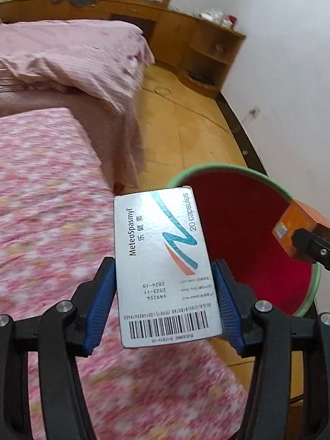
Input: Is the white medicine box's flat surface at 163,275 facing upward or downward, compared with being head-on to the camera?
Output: up
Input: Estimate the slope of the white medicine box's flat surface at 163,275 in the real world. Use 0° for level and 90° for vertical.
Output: 19°
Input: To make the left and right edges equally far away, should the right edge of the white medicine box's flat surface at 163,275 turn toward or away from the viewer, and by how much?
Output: turn it 2° away from the viewer
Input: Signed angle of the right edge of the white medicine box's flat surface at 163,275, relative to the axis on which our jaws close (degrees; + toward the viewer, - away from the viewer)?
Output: 2
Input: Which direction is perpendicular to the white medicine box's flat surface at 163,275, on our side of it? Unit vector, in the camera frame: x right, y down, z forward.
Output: [-0.03, -0.49, -0.87]
